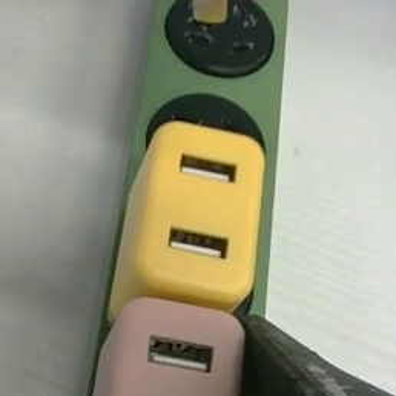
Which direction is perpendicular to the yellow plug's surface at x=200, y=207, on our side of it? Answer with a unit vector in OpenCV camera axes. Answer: (0.22, -0.42, -0.88)
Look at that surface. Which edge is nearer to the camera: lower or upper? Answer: the lower edge
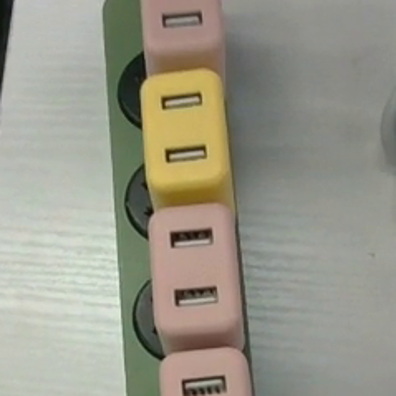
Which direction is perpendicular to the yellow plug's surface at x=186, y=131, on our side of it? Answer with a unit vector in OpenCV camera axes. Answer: (-0.07, -0.43, -0.90)
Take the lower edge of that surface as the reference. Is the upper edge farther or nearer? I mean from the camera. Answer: farther
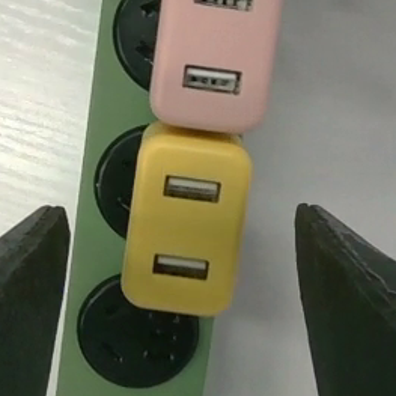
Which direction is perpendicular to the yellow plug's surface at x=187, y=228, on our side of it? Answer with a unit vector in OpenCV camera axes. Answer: (0.04, 0.19, -0.98)
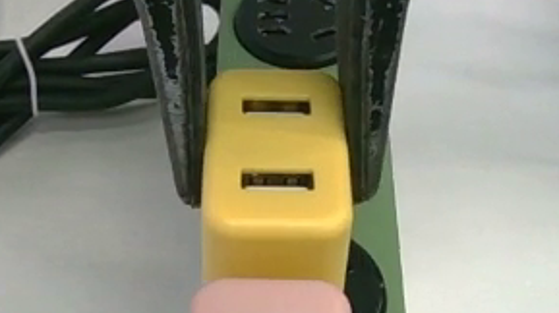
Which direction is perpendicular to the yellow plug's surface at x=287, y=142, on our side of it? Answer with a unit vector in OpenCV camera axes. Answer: (0.03, -0.64, -0.77)
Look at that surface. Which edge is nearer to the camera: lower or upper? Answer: the lower edge
